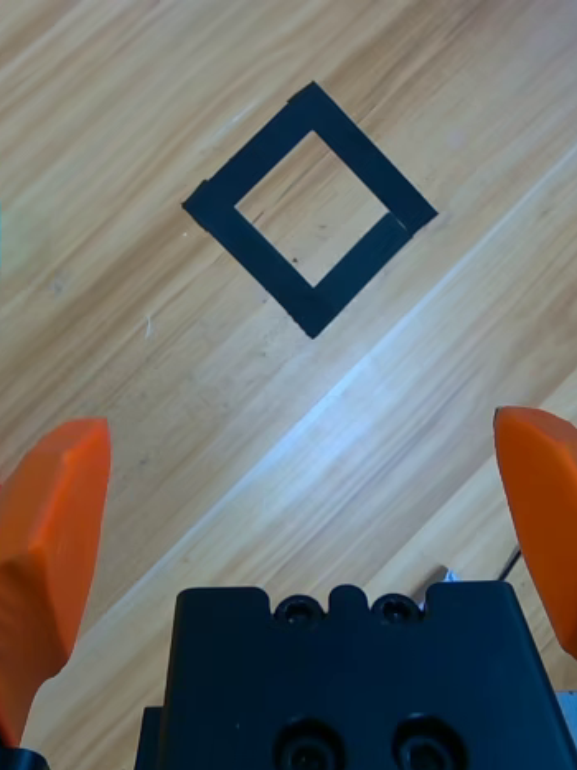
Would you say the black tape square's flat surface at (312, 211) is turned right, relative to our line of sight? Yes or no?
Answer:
yes
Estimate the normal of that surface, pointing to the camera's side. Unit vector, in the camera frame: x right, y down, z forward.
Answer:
x=0.11, y=-0.02, z=-0.99
